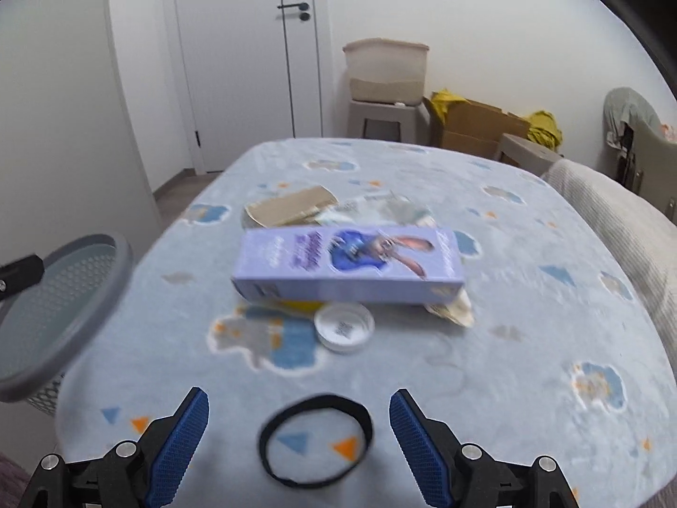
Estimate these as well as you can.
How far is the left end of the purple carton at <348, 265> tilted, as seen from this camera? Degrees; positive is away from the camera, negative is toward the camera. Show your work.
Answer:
Ends: left <232, 264>; right <464, 271>
Axis, right to left (right, down, forward): [-1.00, -0.01, 0.08]
Result: 3
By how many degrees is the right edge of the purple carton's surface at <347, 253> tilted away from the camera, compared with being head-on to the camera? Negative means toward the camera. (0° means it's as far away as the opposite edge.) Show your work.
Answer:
Normal (right, down, forward): [-0.07, -0.59, -0.81]
Result: -3
